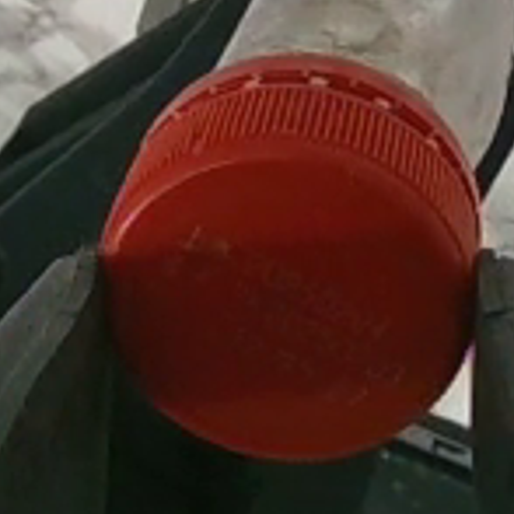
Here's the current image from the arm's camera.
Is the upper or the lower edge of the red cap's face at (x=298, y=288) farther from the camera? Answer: Lower
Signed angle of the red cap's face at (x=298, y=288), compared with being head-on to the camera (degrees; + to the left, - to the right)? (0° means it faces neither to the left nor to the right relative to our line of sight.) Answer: 7
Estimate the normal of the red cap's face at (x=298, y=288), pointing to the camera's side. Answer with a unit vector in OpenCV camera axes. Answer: x=-0.13, y=0.49, z=-0.86
